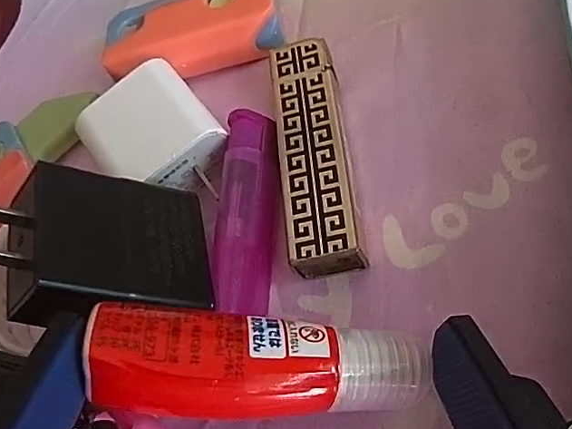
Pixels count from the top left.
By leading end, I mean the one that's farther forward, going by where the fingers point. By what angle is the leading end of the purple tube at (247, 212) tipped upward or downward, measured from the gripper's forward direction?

Upward by 47°.

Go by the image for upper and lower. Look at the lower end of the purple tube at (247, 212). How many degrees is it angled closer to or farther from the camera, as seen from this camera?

Closer to the camera by 25°.

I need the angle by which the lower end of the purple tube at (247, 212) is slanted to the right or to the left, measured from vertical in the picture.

To the left by 6°.

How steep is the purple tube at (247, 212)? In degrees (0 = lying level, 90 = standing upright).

1°.

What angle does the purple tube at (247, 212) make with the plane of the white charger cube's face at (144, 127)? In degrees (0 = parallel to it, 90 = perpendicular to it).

2°.

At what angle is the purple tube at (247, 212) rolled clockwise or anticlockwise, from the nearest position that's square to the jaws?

Clockwise by 7°.

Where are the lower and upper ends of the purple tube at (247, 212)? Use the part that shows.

(237, 314) and (258, 110)

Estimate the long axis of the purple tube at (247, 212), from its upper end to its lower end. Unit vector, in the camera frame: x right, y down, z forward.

x=-0.06, y=0.91, z=-0.41

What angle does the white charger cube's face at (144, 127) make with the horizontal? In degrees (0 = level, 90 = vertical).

6°.

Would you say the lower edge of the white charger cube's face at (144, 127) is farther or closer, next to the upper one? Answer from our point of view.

Closer.

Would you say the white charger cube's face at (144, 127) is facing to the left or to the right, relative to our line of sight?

To the left.

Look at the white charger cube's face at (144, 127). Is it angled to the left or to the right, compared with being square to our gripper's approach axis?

To the left.

